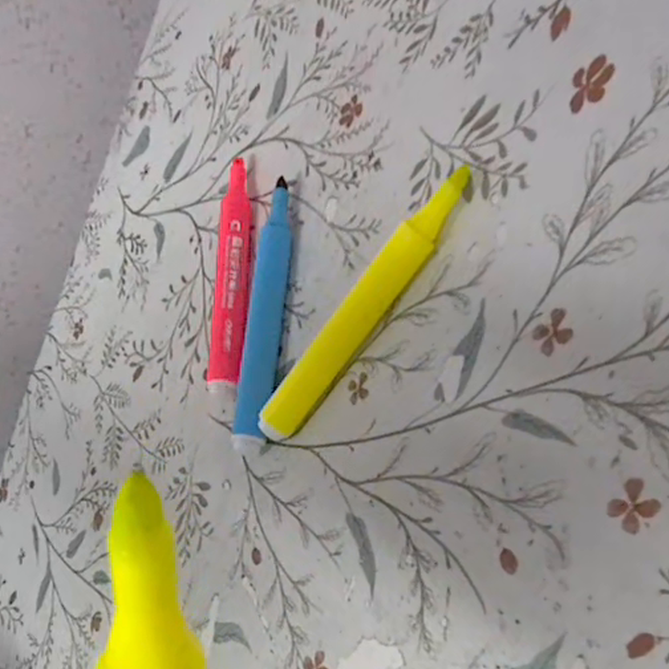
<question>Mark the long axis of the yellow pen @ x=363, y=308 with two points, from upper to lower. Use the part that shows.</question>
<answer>x=469, y=169 and x=266, y=437</answer>
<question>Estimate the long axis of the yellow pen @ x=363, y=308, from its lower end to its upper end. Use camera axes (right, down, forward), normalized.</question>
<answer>x=0.60, y=-0.75, z=-0.28</answer>
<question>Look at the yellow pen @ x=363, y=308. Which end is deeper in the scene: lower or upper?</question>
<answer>the lower end</answer>
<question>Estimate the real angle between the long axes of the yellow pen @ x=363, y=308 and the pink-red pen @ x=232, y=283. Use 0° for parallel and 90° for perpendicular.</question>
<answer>57 degrees</answer>
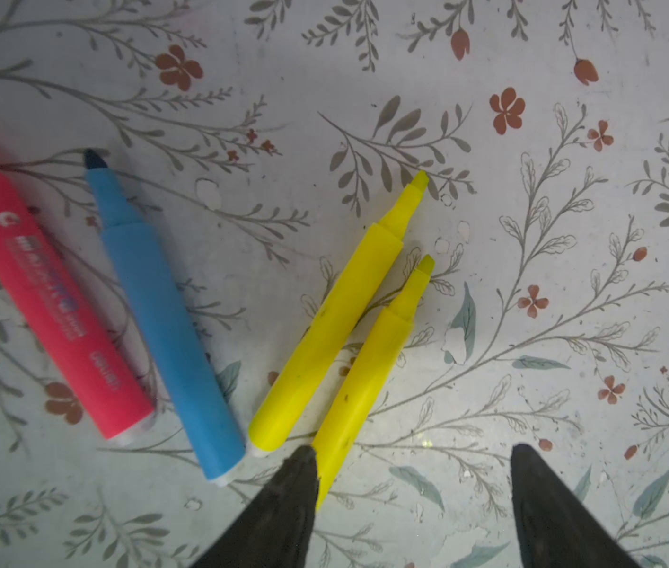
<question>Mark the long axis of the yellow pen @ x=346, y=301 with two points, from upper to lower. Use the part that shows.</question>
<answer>x=423, y=172 and x=254, y=452</answer>
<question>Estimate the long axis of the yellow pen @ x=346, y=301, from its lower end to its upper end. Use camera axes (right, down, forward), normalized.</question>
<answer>x=0.52, y=-0.84, z=-0.13</answer>
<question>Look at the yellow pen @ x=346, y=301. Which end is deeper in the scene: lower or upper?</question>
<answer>the lower end</answer>
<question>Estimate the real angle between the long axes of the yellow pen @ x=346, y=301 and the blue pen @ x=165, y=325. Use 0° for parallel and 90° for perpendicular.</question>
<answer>51 degrees</answer>
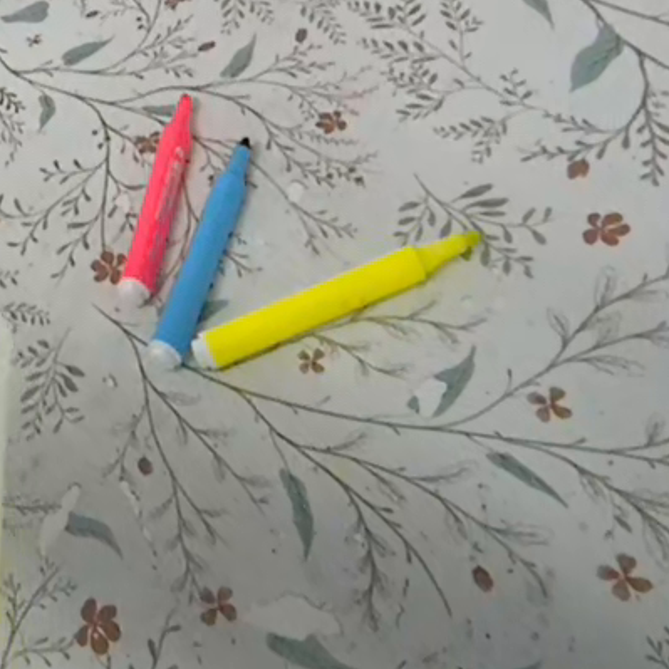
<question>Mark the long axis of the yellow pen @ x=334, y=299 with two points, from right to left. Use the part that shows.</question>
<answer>x=480, y=237 and x=198, y=357</answer>
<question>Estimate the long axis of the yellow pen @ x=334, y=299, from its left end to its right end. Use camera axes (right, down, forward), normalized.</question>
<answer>x=0.91, y=-0.40, z=0.14</answer>
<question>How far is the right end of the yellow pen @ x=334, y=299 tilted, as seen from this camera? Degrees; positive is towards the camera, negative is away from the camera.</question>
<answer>-9</answer>
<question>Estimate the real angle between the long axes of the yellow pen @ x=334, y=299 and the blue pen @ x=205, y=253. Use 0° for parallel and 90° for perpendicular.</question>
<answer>50 degrees</answer>
